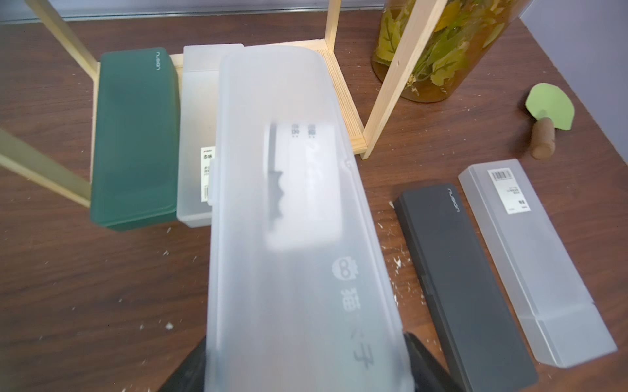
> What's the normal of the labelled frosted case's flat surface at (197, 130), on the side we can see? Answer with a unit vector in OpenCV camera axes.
(0.09, -0.42, -0.91)
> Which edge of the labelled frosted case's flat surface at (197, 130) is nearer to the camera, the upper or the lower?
the lower edge
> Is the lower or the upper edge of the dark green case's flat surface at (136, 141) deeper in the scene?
the upper edge
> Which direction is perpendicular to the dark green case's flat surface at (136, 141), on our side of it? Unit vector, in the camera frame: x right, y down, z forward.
(0.11, -0.39, -0.92)
